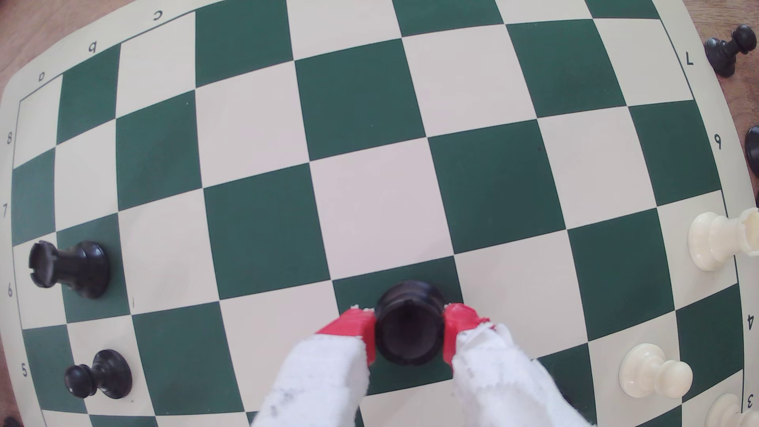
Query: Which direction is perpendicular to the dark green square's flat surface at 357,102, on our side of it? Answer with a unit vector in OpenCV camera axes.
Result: x=-0.04, y=-0.15, z=-0.99
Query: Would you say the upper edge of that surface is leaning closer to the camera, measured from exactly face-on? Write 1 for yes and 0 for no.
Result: 0
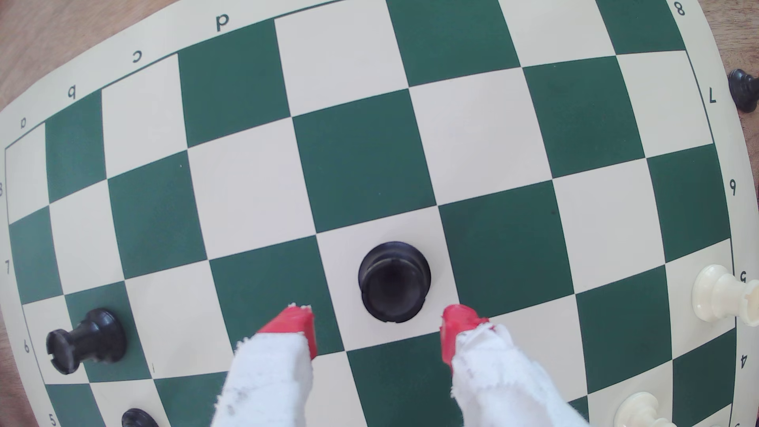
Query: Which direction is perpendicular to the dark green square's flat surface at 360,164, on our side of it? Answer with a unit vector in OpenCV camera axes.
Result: x=-0.05, y=-0.01, z=-1.00
